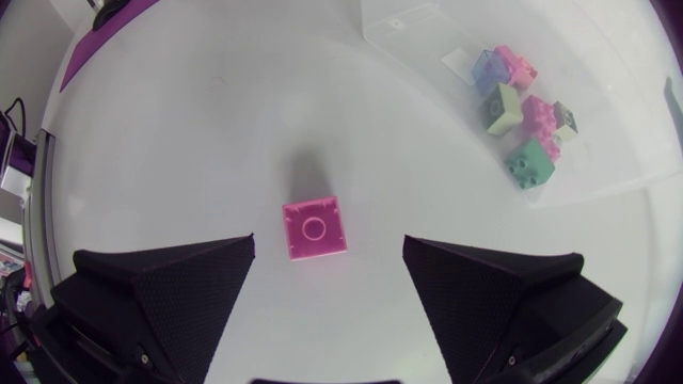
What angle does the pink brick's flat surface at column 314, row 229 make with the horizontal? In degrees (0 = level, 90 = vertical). 4°
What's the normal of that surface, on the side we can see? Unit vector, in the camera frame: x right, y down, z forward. x=-0.03, y=-0.28, z=-0.96
